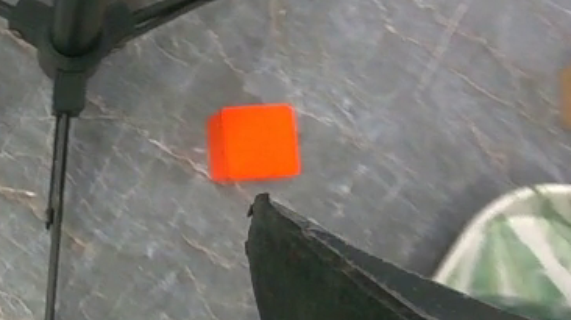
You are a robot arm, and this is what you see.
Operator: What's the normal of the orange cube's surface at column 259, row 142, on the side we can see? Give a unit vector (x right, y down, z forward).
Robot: [0.25, -0.08, -0.96]
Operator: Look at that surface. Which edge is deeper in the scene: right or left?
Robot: The right edge.
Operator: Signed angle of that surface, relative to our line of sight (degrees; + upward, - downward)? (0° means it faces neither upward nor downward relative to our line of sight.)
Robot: 6
